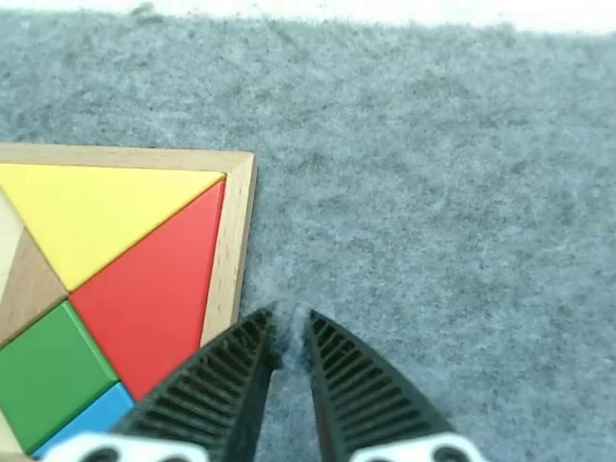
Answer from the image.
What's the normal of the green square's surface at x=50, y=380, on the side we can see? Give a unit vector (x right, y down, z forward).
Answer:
(-0.07, -0.33, -0.94)
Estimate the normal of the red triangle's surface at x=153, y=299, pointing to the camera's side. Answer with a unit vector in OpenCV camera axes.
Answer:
(-0.05, -0.33, -0.94)
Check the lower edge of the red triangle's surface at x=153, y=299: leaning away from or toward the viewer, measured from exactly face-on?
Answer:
Toward.
